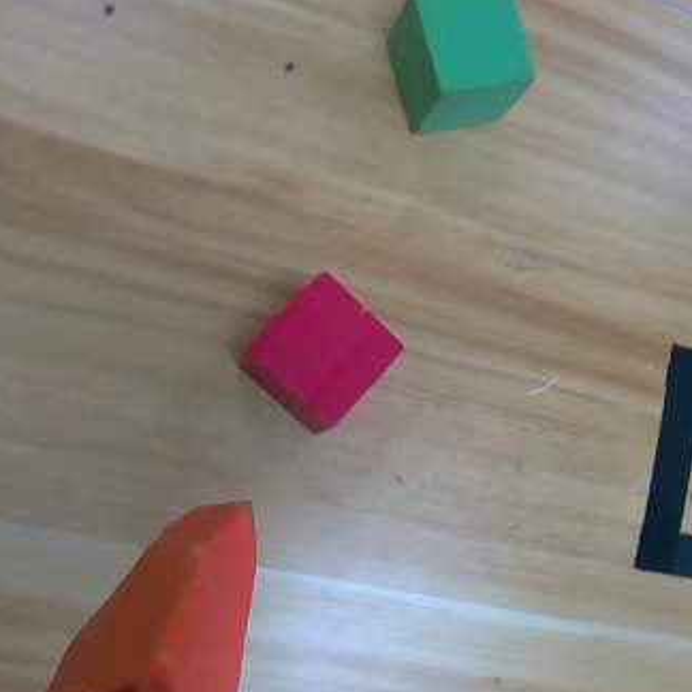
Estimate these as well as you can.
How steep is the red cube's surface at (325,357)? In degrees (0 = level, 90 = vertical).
6 degrees

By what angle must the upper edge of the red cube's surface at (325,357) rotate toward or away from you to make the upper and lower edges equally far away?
Turn it 6 degrees toward me

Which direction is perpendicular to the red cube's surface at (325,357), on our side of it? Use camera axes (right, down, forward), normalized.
x=0.09, y=-0.12, z=-0.99

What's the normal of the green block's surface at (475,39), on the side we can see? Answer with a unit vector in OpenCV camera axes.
x=0.17, y=-0.16, z=-0.97

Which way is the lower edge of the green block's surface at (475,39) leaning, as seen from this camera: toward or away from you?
Toward me

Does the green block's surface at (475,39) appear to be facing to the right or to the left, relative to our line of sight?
To the right

